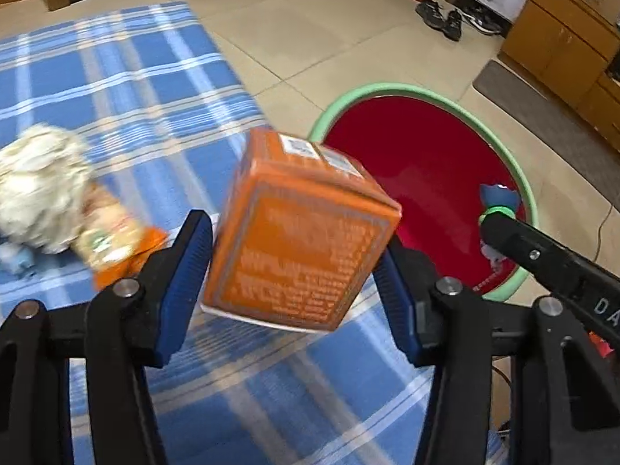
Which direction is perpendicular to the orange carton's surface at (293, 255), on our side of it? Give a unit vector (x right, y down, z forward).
(0.10, 0.47, -0.88)
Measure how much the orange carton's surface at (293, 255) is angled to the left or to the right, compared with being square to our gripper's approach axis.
2° right
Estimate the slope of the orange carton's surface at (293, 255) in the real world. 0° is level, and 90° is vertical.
55°
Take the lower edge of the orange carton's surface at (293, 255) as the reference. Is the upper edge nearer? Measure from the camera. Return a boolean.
true
